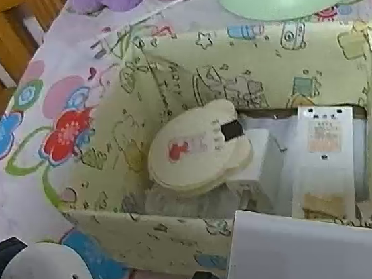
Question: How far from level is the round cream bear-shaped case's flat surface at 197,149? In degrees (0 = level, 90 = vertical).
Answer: 4 deg

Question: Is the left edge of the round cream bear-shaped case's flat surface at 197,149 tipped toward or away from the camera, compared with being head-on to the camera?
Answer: away

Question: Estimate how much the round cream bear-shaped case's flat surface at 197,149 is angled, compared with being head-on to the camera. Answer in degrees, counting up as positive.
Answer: 38

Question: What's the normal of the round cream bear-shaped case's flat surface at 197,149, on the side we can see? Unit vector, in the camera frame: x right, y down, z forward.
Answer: (-0.40, -0.58, -0.71)

